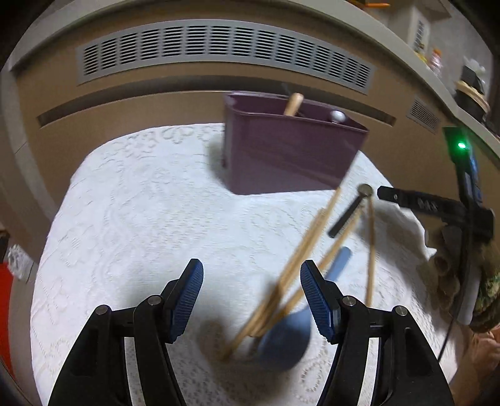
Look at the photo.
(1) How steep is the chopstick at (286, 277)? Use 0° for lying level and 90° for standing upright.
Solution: 0°
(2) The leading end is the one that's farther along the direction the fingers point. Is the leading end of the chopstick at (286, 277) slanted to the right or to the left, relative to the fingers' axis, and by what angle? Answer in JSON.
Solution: {"direction": "right", "degrees": 39}
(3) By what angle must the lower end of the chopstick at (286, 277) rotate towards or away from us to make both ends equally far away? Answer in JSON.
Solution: {"turn": "away", "degrees": 40}
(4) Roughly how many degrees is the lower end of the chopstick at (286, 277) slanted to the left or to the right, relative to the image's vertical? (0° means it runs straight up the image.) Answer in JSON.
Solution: {"direction": "left", "degrees": 34}
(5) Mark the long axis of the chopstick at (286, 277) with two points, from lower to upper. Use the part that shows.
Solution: (223, 360) and (338, 186)
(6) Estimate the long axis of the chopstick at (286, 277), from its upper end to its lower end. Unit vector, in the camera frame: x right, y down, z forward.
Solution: (-0.58, 0.52, -0.63)
